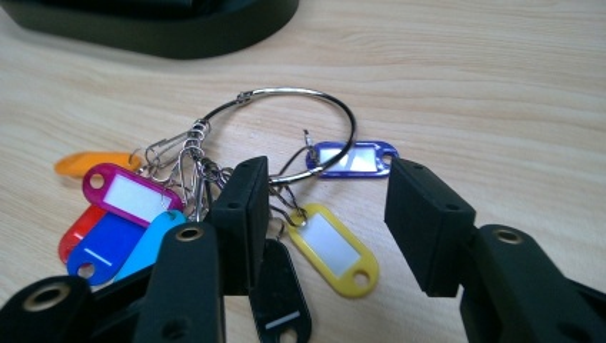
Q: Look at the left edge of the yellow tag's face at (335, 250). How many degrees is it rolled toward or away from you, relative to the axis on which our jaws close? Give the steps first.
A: Normal (right, down, forward): x=-0.08, y=-0.54, z=-0.84
Line between the fingertips: x=1.00, y=0.01, z=0.01
Result: 5 degrees away
